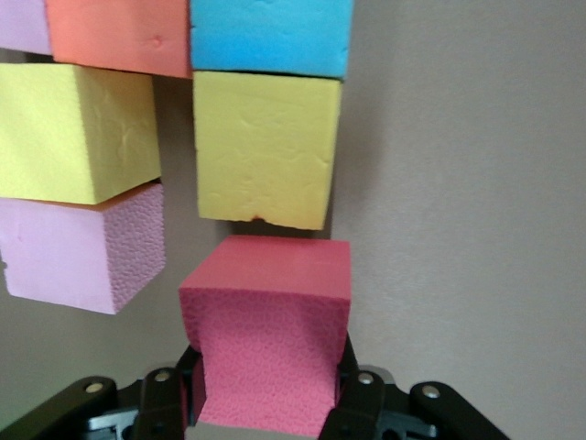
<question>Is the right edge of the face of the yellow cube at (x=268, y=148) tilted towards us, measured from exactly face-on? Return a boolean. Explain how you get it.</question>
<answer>Normal (right, down, forward): [-0.14, 0.36, -0.92]
Result: True</answer>
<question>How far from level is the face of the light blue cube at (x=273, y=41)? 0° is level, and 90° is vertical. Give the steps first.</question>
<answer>Normal (right, down, forward): [-0.13, 0.34, -0.93]
Up: [-0.14, 0.33, -0.93]
Result: 1 deg.</answer>
